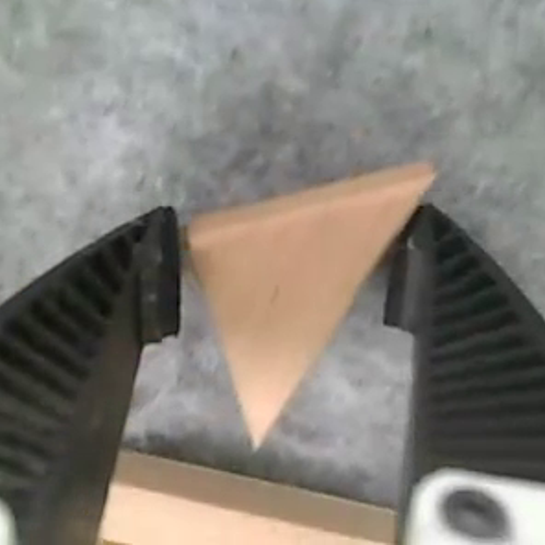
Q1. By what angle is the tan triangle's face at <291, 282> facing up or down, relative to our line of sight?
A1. down by 24 deg

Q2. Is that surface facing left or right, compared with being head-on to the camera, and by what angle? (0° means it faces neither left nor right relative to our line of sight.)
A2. right by 1 deg

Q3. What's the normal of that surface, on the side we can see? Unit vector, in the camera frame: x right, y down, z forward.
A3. x=-0.01, y=0.39, z=-0.92

